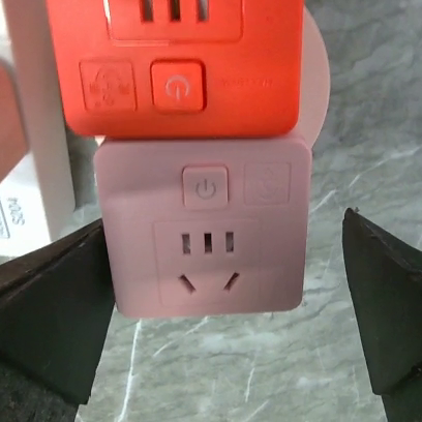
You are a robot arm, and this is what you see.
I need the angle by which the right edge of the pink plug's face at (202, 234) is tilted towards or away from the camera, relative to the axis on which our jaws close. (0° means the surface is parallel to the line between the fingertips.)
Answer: 2 degrees away from the camera.
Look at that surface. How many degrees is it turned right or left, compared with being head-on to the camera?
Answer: 5 degrees left.
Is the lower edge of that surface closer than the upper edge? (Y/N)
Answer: N
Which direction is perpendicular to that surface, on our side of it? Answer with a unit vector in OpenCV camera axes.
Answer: x=-0.06, y=0.45, z=-0.89
